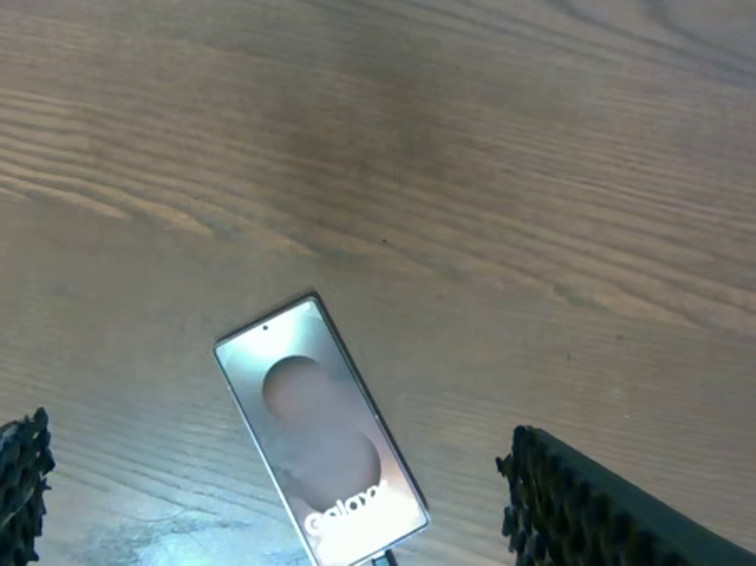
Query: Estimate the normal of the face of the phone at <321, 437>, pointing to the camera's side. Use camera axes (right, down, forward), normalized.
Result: x=0.12, y=-0.09, z=-0.99
